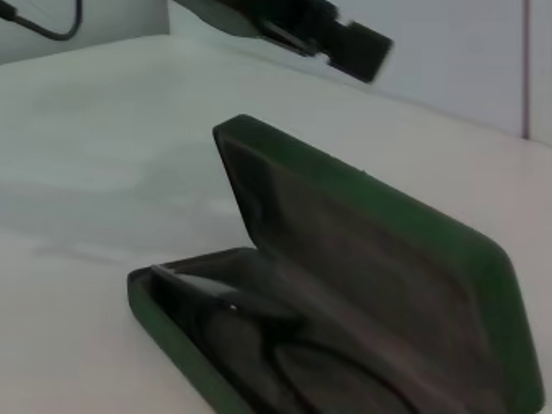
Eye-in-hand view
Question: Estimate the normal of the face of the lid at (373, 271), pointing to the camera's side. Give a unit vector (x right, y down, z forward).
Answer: (-0.78, 0.44, -0.44)

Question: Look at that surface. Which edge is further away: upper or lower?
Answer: the lower edge

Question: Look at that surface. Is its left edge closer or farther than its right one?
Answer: farther

